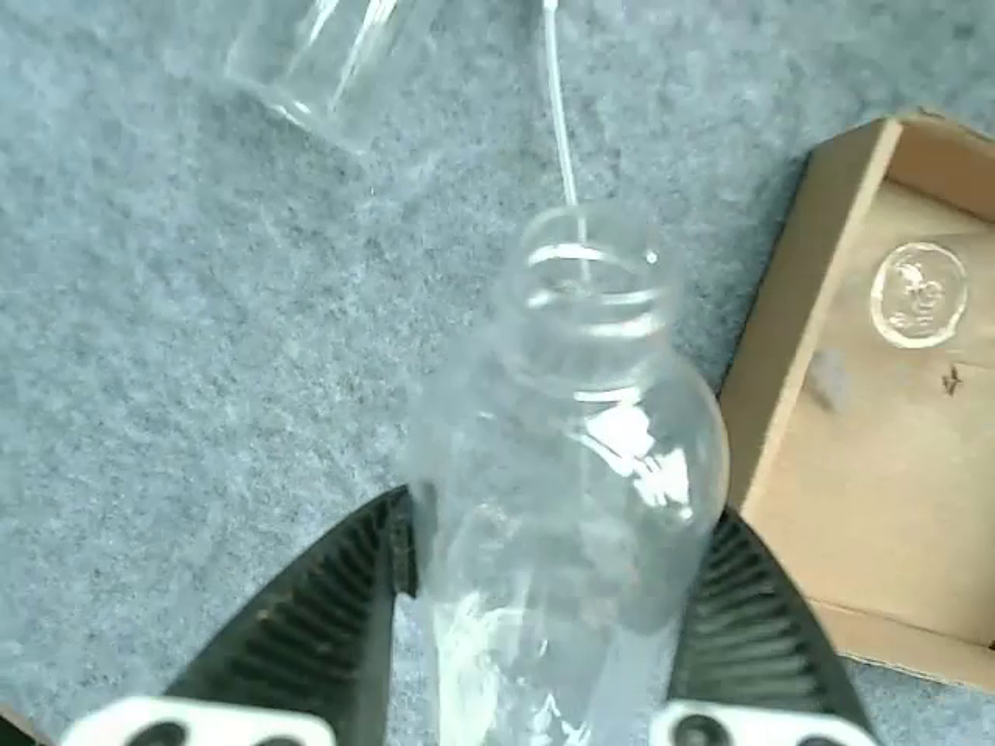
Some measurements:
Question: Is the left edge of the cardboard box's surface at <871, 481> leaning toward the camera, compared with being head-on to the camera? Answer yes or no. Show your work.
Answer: Normal (right, down, forward): (0.09, 0.13, -0.99)
Result: yes

